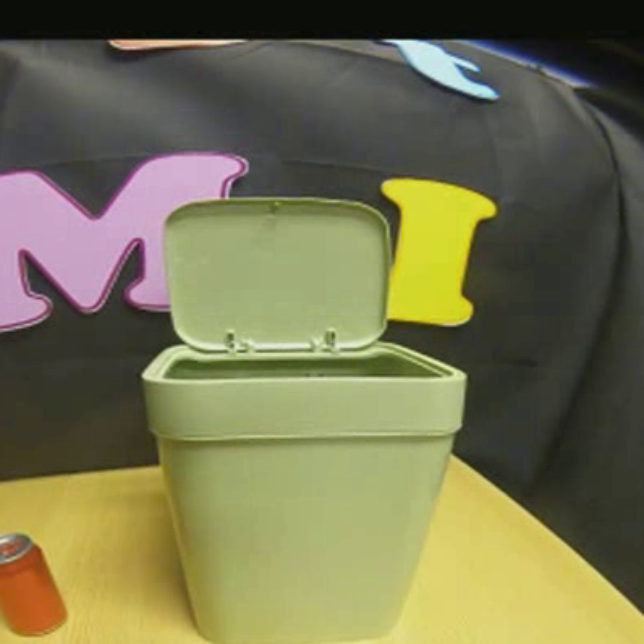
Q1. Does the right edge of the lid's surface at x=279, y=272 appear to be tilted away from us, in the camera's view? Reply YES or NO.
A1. YES

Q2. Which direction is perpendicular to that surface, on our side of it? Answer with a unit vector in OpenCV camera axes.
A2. (0.23, 0.22, -0.95)

